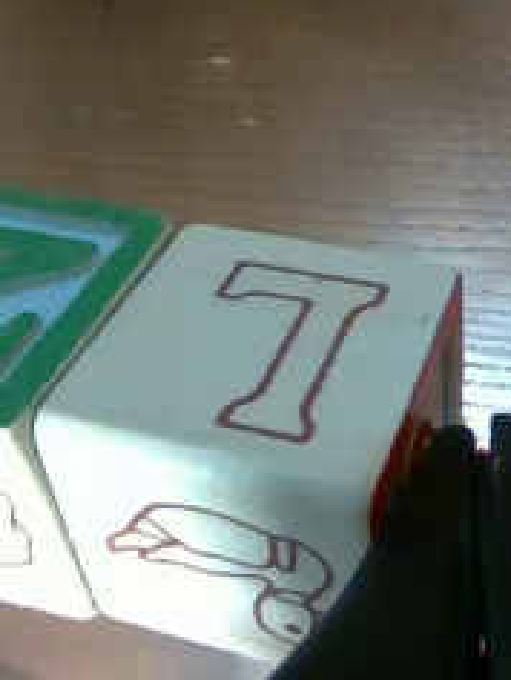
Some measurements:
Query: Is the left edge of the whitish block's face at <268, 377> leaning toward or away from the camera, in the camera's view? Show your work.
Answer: Normal (right, down, forward): [-0.12, -0.67, -0.73]
Result: away
